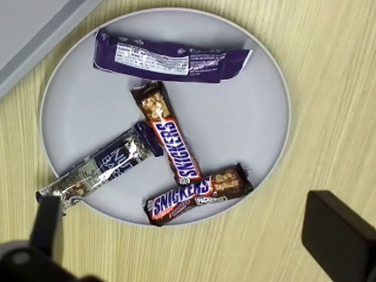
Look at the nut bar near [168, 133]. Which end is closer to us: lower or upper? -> The upper end.
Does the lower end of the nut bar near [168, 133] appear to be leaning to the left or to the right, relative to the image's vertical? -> To the right.
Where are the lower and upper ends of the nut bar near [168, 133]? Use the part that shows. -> [193, 182] and [143, 83]
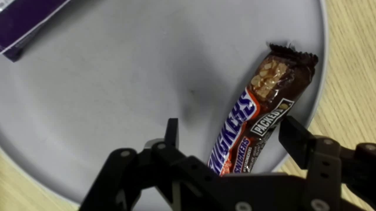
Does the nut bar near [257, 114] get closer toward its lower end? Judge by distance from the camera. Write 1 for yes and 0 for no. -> 0
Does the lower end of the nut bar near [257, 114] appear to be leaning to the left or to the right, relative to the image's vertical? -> To the left.
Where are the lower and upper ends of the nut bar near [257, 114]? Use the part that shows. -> [220, 176] and [298, 47]
